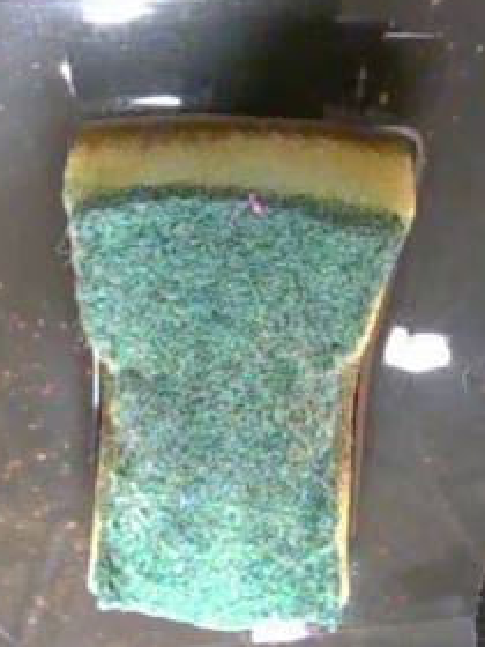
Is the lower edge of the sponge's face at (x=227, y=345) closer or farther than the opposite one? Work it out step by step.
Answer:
Normal (right, down, forward): (-0.01, 0.51, -0.86)
Result: Farther.
